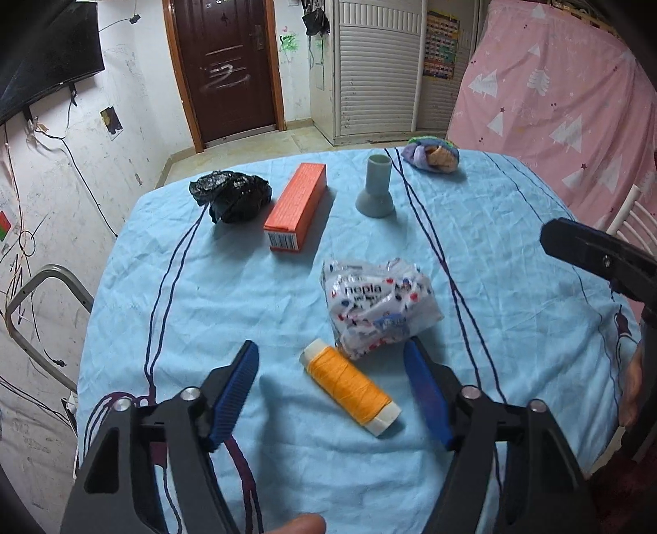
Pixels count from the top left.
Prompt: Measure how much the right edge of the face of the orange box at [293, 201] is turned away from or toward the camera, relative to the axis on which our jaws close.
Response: 0°.

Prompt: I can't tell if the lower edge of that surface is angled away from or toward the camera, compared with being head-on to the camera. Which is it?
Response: Toward.

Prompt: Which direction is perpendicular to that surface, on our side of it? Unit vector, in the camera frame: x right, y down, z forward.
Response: x=0.00, y=-0.61, z=-0.79

